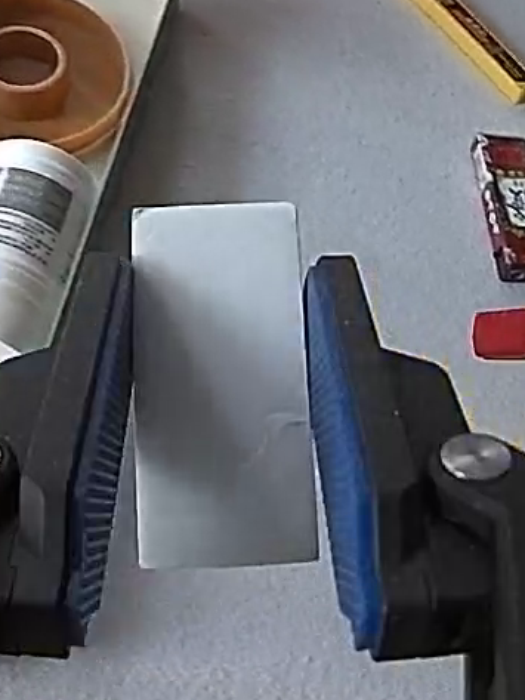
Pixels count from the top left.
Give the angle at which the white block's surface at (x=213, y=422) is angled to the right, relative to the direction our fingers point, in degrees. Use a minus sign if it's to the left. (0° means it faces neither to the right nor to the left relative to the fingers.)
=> -5
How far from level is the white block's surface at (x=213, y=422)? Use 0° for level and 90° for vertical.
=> 32°
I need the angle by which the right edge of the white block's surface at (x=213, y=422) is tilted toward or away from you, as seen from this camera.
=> 3° toward
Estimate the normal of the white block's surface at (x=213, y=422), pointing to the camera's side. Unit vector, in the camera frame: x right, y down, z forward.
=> [-0.01, 0.04, -1.00]
